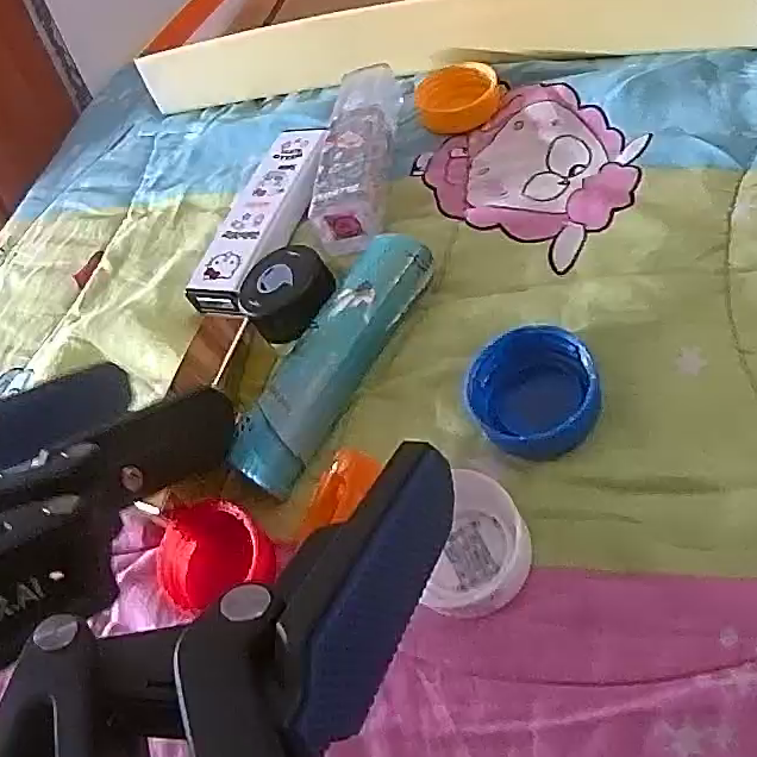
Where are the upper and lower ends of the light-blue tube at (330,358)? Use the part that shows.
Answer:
(414,238) and (253,482)
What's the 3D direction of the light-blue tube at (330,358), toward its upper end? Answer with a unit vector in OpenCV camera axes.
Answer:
[0.52, -0.80, 0.30]
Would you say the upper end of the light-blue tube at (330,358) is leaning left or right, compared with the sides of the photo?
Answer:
right
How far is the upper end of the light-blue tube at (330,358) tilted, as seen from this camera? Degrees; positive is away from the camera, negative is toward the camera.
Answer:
18
